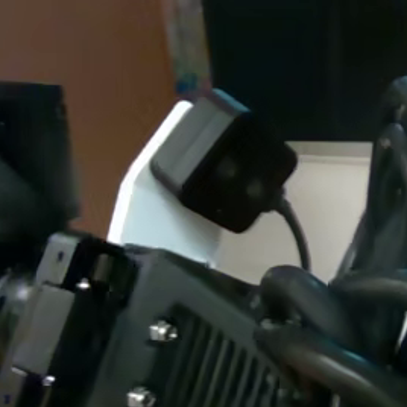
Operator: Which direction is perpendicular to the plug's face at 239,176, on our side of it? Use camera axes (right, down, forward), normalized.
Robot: [0.47, 0.41, -0.78]
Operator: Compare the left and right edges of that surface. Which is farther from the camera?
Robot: right
